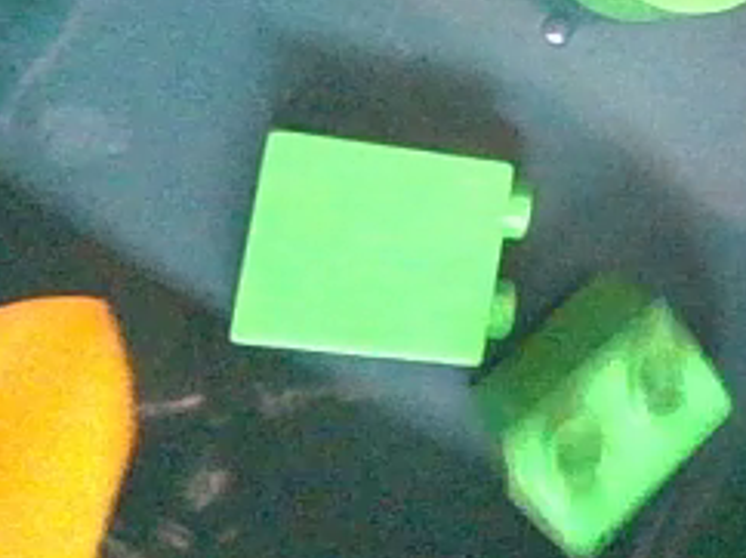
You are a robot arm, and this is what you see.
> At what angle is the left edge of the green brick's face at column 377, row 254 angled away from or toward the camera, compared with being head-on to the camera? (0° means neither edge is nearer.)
toward by 6 degrees
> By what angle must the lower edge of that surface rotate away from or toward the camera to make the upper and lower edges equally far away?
turn it toward the camera by 8 degrees
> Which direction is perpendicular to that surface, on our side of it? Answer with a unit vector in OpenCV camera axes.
(0.10, 0.16, -0.98)
